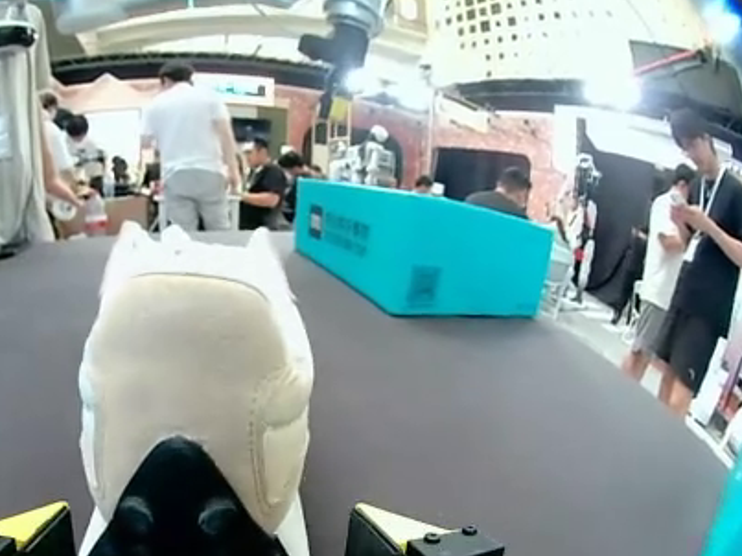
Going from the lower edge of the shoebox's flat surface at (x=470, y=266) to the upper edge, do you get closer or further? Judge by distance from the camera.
Closer
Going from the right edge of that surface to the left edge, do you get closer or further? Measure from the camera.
Closer
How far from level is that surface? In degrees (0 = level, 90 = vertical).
90°
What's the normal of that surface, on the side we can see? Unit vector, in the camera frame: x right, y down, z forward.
x=0.49, y=0.28, z=-0.83
